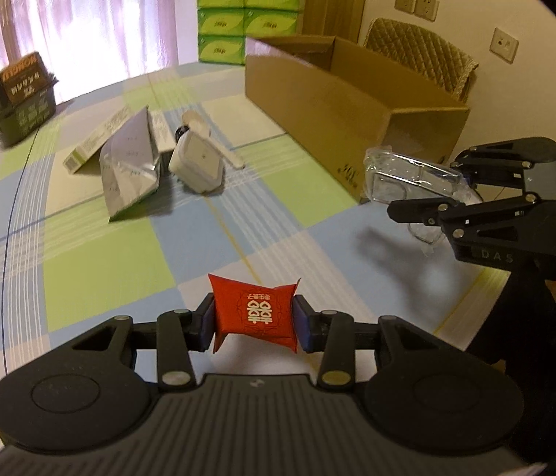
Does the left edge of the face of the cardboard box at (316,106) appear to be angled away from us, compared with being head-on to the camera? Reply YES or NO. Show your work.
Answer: Normal (right, down, forward): x=-0.87, y=0.36, z=-0.34
Result: YES
